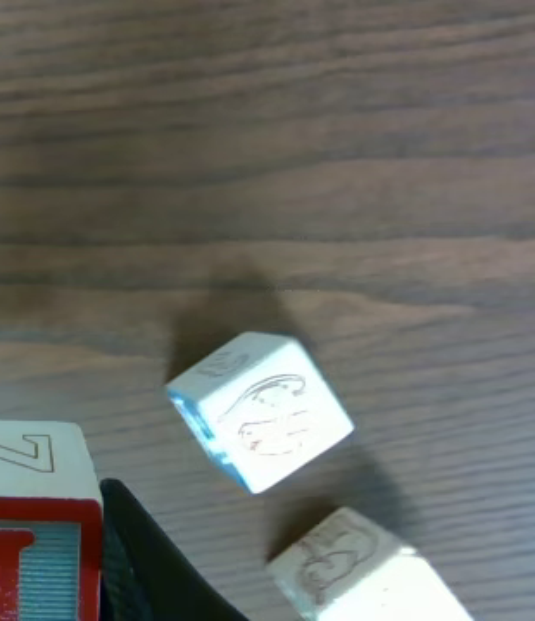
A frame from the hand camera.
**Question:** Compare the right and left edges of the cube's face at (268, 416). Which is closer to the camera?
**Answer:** the left edge

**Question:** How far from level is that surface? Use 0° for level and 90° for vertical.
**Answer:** 1 degree

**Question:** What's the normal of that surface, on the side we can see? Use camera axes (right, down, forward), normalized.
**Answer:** [0.42, 0.02, -0.91]

